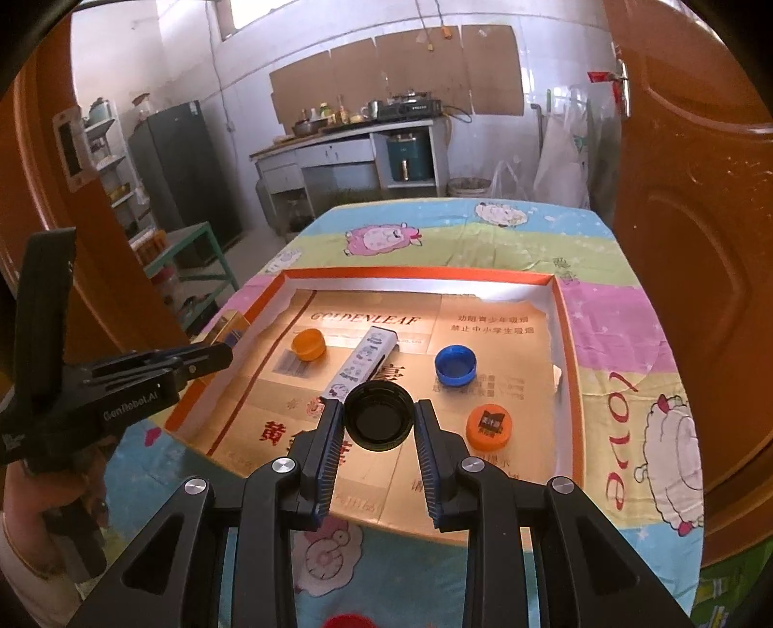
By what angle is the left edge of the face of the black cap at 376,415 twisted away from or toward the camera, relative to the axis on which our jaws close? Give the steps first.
Normal (right, down, forward): (-0.01, -0.25, -0.97)
Line between the fingertips: (1.00, 0.00, 0.02)
Result: away by 2°
